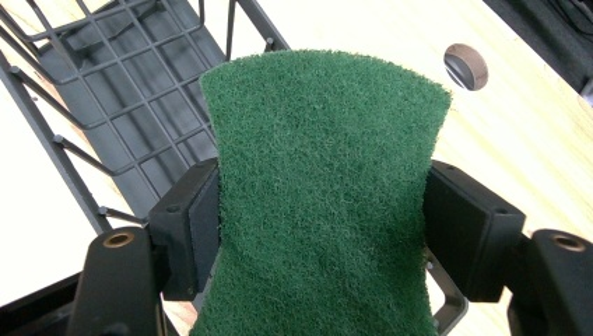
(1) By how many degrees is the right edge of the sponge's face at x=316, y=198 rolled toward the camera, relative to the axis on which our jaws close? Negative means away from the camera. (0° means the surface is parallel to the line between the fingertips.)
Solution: 2
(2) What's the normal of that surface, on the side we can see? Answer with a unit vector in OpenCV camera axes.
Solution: [-0.03, -0.03, -1.00]
